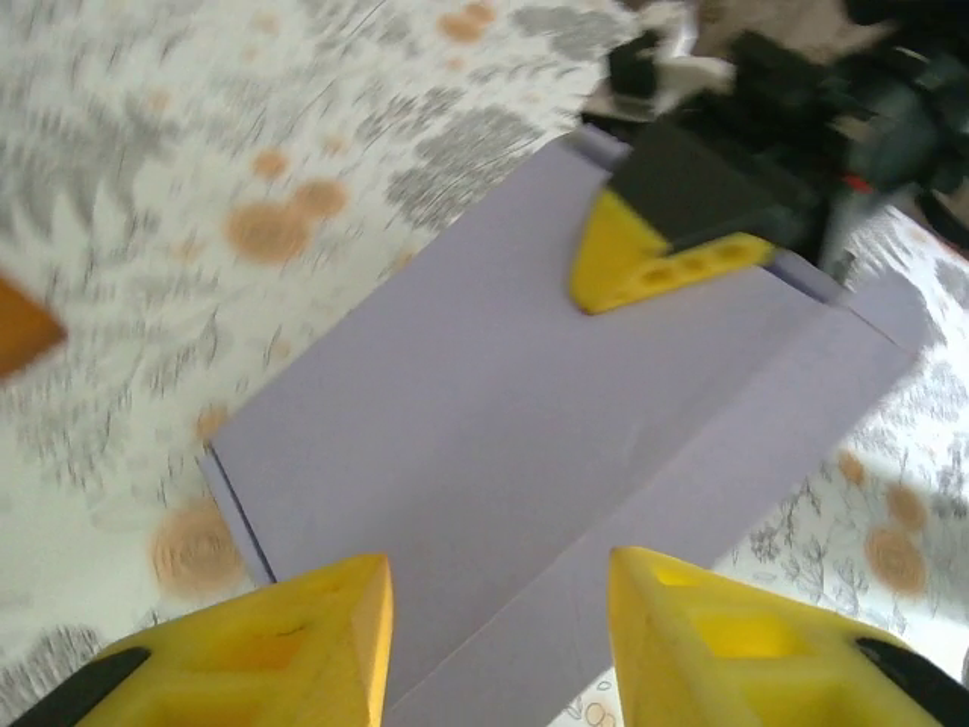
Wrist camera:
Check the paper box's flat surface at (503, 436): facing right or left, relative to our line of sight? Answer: Left.
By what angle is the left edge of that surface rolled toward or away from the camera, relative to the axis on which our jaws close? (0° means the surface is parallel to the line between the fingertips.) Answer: 17° away.
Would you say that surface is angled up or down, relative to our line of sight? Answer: Up.
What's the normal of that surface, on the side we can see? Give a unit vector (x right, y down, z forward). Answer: x=-0.31, y=-0.51, z=-0.80
